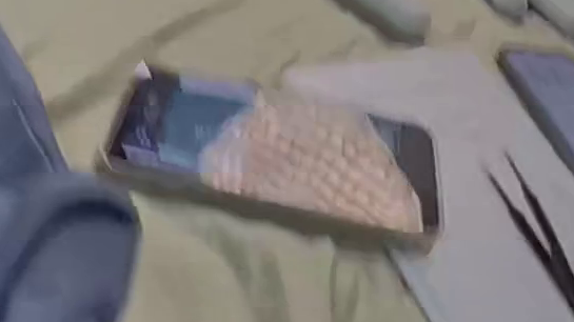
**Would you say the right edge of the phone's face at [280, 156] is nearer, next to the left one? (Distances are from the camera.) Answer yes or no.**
No.

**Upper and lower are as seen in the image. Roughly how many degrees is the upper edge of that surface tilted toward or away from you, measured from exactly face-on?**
45° away.

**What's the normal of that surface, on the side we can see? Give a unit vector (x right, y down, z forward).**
[0.24, -0.68, -0.69]

